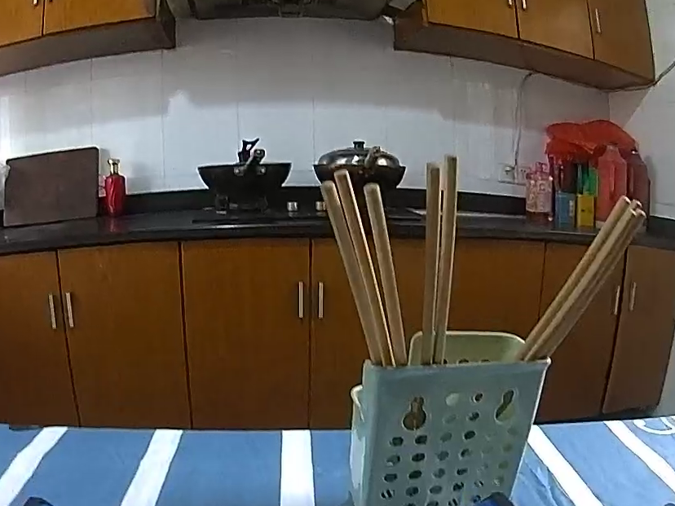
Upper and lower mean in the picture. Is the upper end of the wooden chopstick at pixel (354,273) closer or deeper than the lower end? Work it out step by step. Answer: Ends: upper (325,183); lower (379,365)
Axis, lower to upper (right, down, forward): (-0.25, -0.80, -0.54)
Result: Closer.
